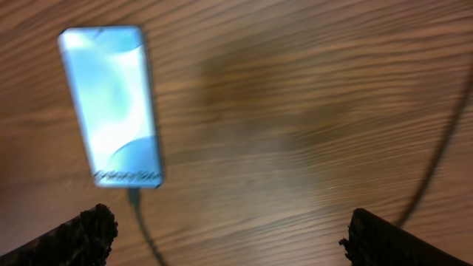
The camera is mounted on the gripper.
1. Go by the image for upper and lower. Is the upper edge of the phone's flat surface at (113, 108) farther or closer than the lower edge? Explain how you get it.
Normal (right, down, forward): (-0.07, 0.34, -0.94)
Result: closer
